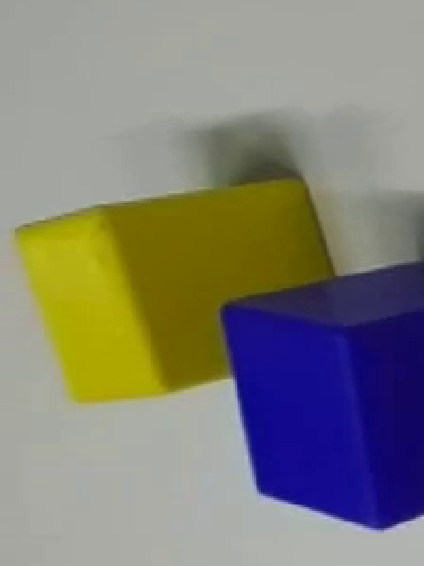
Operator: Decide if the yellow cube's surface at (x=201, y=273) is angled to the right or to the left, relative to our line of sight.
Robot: Right
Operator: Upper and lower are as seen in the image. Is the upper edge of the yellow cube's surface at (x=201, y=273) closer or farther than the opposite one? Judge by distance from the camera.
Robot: Farther
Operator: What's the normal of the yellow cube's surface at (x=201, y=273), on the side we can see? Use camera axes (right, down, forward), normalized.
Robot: (0.40, -0.15, -0.91)
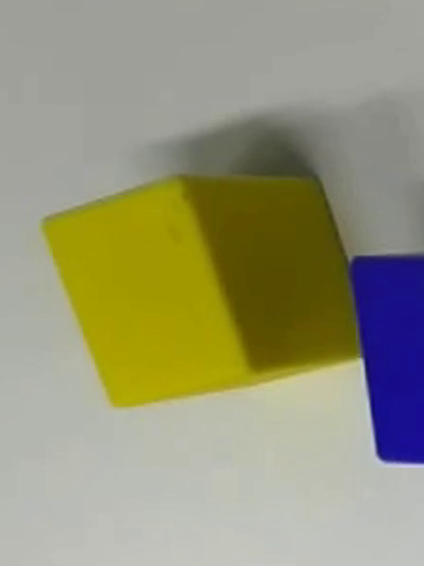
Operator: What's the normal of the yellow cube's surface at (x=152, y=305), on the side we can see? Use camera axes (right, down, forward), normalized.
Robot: (-0.67, 0.10, -0.74)
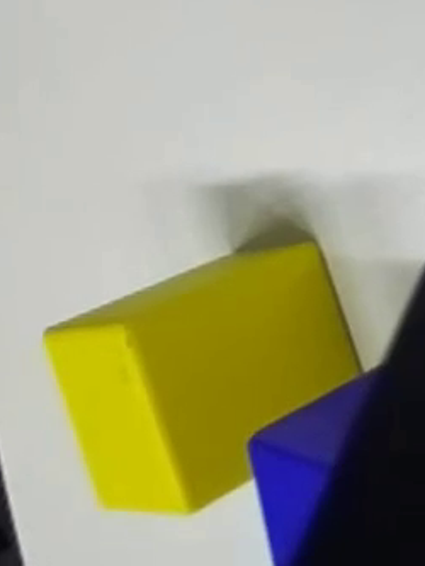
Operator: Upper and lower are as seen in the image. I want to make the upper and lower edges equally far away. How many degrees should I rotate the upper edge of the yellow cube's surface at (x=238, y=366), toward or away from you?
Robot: Turn it toward me by 2 deg
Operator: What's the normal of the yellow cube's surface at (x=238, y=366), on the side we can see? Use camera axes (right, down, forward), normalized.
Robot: (0.40, -0.08, -0.91)
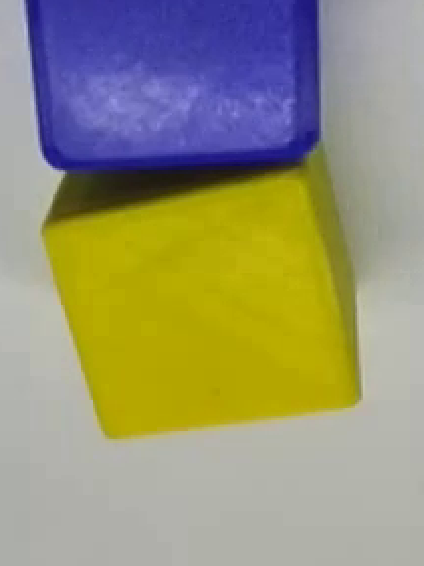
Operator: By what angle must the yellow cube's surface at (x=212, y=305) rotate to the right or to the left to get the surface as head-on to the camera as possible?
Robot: Turn it right by 4 deg
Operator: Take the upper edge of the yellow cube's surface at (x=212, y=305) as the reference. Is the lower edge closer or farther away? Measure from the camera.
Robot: Farther away
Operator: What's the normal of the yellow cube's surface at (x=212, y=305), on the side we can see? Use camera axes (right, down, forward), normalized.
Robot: (-0.06, 0.45, -0.89)
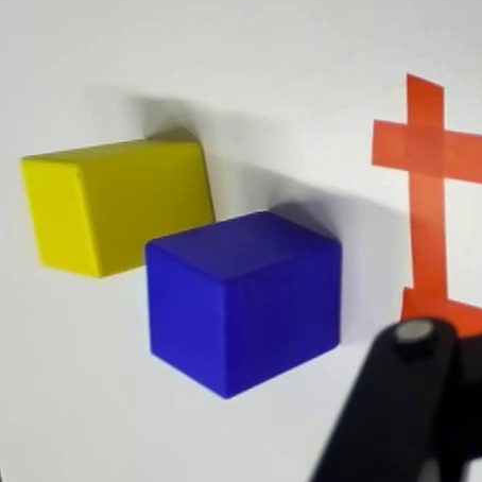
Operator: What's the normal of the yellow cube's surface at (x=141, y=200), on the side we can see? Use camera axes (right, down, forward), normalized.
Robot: (0.53, 0.07, -0.85)
